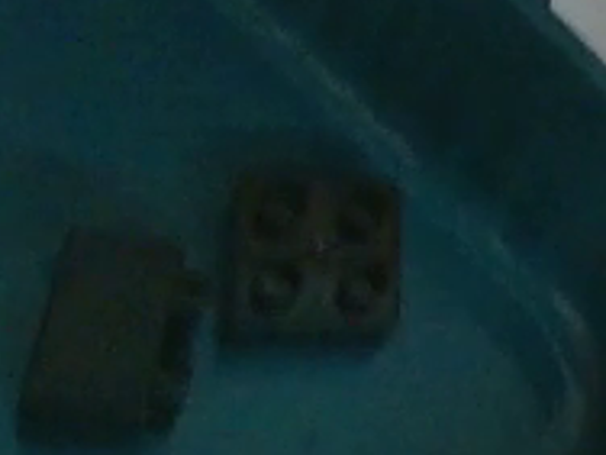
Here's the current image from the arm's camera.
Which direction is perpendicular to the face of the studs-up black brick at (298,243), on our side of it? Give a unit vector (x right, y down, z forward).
(0.11, -0.24, -0.96)
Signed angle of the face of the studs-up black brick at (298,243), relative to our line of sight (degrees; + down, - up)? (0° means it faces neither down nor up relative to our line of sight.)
-13
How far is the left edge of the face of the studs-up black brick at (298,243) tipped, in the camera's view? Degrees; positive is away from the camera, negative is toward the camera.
-6
